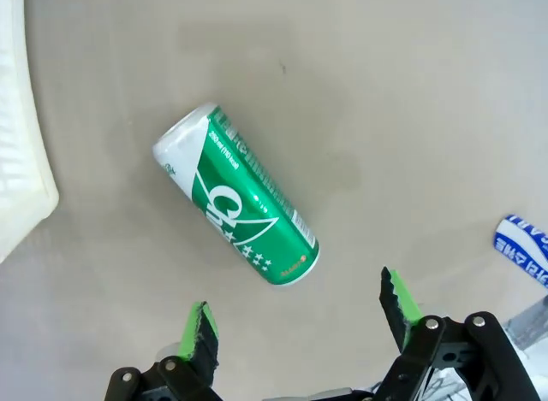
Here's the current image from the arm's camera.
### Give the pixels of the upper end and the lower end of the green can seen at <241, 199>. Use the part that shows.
<177, 122> and <305, 275>

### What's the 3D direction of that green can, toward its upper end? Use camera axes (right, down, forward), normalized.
[-0.57, -0.73, -0.38]

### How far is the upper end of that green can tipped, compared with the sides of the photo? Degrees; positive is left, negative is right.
40

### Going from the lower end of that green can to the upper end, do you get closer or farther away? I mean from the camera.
closer

